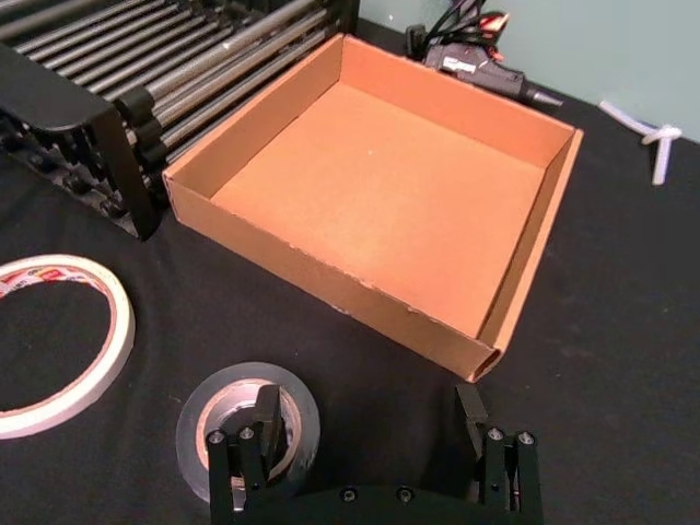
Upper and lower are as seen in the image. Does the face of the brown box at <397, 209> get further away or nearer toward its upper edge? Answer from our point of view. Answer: Further away.
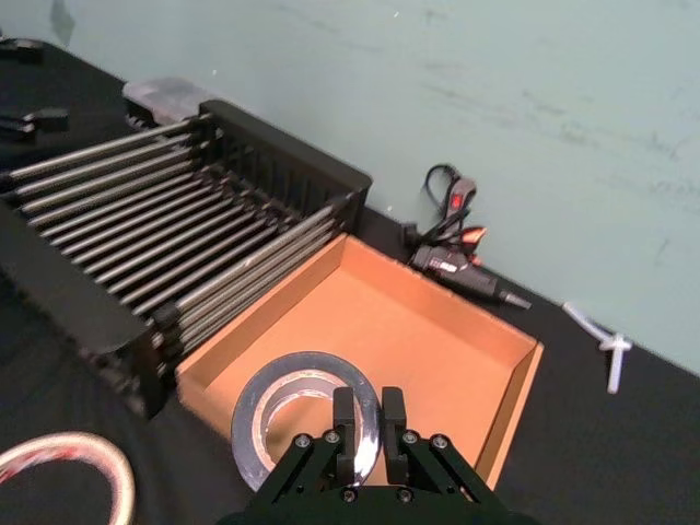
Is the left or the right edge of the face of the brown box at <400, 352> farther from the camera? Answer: The right edge.
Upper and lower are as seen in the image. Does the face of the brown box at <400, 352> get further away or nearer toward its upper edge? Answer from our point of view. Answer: Further away.
